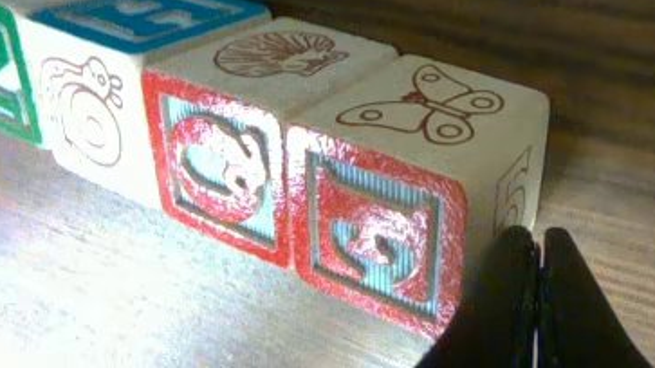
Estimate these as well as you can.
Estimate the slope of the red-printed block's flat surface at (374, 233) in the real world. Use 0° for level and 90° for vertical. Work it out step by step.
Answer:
Normal (right, down, forward): x=-0.63, y=0.45, z=-0.64
Up: x=-0.64, y=0.48, z=-0.60
Result: 3°
